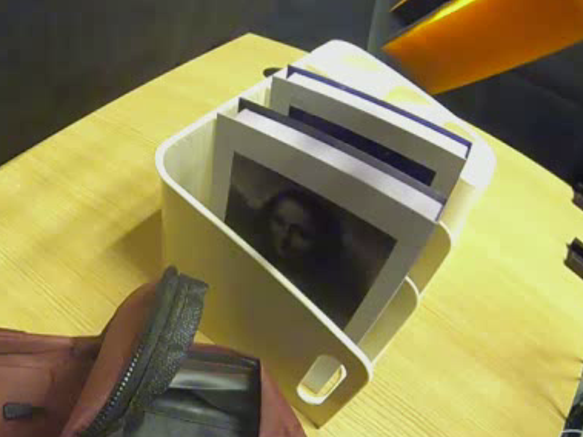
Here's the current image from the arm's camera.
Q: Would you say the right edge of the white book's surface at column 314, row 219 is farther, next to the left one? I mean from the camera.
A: no
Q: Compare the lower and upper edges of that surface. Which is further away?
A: lower
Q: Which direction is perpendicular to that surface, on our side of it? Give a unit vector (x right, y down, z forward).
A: [-0.54, 0.45, -0.71]
